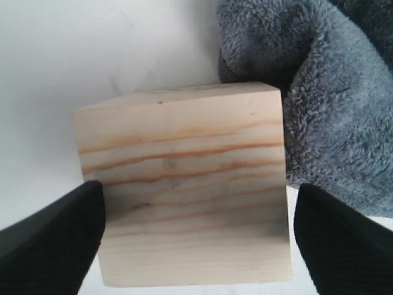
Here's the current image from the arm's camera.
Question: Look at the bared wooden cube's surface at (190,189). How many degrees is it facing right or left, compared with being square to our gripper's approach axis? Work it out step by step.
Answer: Normal (right, down, forward): x=-0.06, y=0.29, z=-0.96
Fingers: x=-0.01, y=-0.39, z=0.92
Result: 4 deg left.

